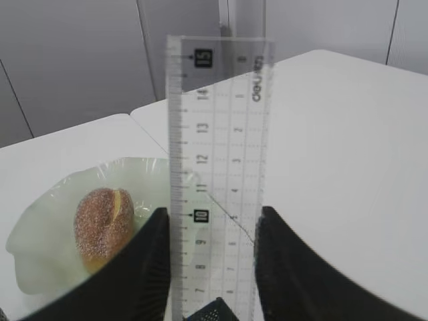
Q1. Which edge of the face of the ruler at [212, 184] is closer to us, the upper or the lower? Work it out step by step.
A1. Normal (right, down, forward): x=0.03, y=0.34, z=-0.94
Result: Upper.

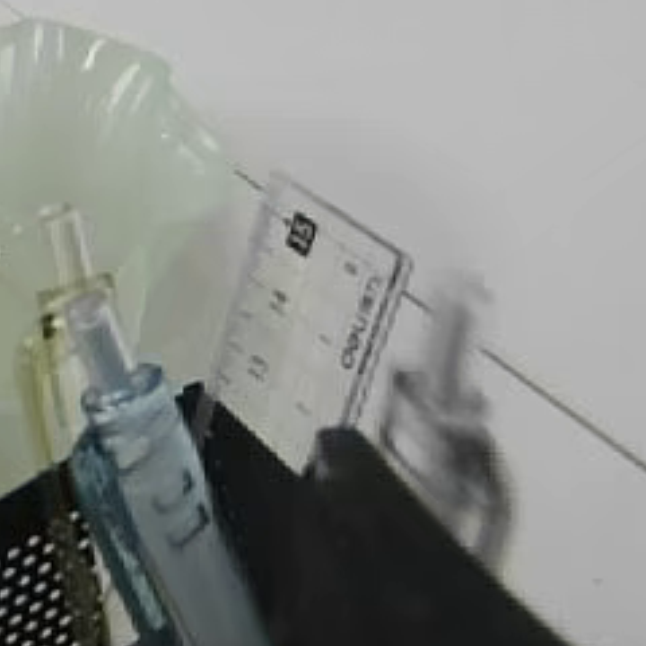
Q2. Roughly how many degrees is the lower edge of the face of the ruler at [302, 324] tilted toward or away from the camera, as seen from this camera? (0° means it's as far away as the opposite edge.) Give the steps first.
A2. Normal (right, down, forward): x=-0.70, y=0.07, z=-0.71
Result: 6 deg away.

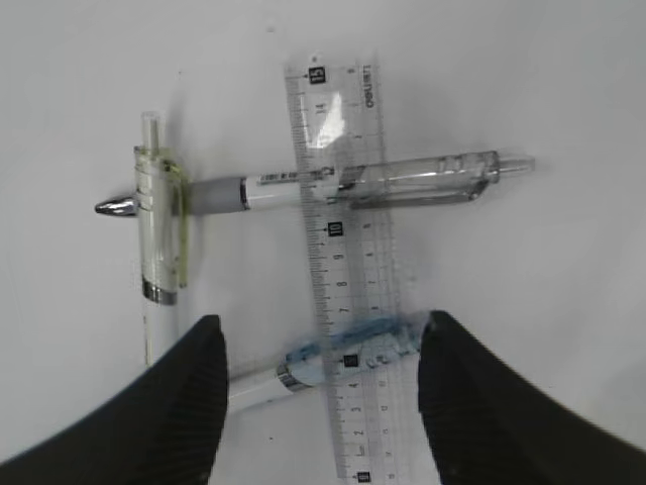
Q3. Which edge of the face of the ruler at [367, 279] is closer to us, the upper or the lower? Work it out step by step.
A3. Normal (right, down, forward): x=-0.09, y=0.30, z=-0.95
Result: Upper.

